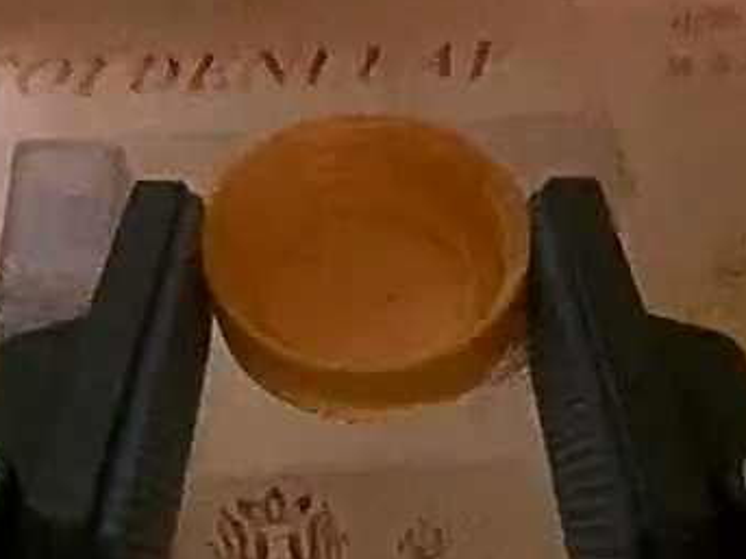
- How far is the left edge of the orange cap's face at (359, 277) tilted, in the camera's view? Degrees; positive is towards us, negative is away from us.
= 6
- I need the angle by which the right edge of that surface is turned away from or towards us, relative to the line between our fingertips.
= 5° away from us
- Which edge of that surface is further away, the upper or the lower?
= The upper edge
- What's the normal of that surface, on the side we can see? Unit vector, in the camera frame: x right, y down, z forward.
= (0.10, -0.47, -0.88)
